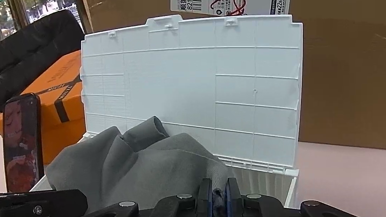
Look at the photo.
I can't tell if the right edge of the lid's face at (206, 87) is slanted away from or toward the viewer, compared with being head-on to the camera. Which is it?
Toward
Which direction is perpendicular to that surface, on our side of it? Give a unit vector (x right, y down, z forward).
[-0.49, 0.17, -0.85]
